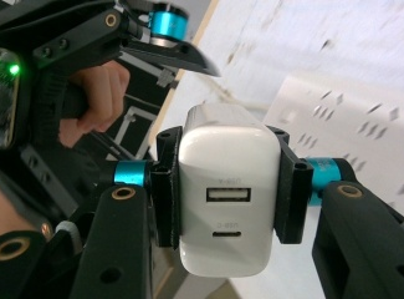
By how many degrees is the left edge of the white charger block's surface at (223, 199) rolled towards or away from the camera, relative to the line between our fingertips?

1 degree away from the camera

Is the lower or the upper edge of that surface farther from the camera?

The lower edge

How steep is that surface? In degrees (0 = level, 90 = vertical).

65 degrees

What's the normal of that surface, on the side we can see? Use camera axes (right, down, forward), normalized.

[0.02, 0.26, -0.97]

